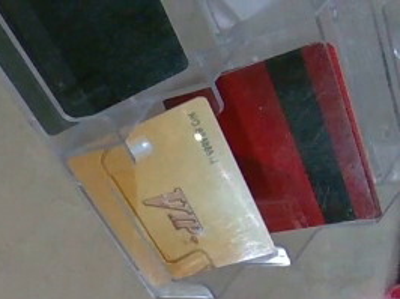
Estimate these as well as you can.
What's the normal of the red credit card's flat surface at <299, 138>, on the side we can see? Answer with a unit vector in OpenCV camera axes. (-0.09, 0.62, -0.78)
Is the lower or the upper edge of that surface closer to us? The upper edge.
